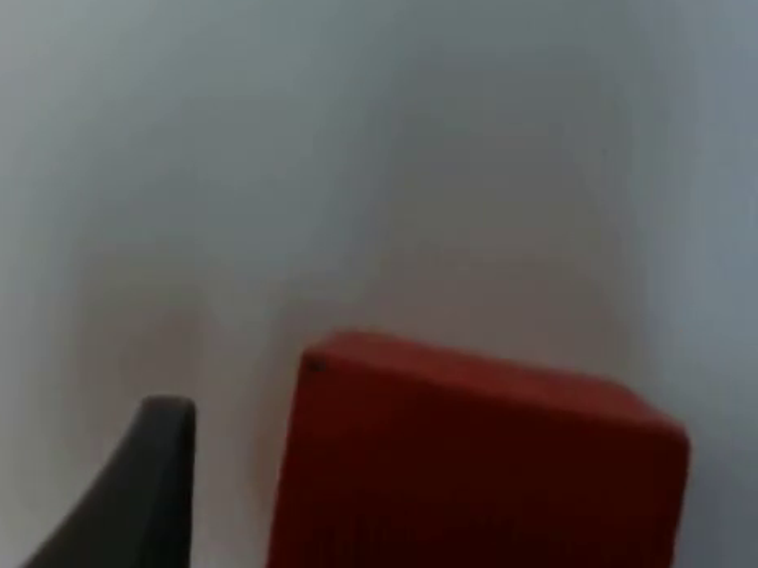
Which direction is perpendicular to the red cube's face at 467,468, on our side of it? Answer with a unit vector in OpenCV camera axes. x=-0.07, y=-0.01, z=-1.00
